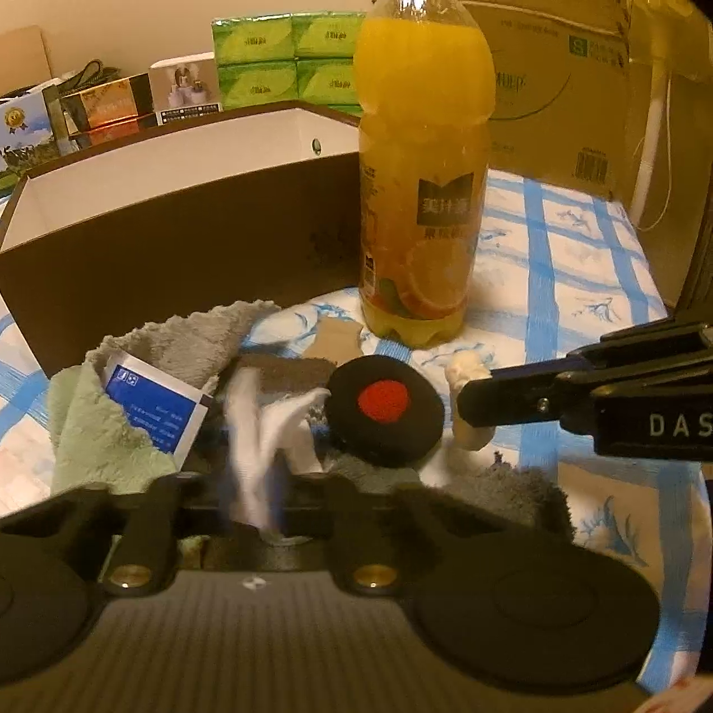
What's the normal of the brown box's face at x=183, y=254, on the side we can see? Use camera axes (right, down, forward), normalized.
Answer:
[0.52, 0.63, -0.58]
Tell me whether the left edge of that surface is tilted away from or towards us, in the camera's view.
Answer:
Towards.
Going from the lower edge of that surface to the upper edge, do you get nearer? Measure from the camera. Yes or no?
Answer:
Yes.
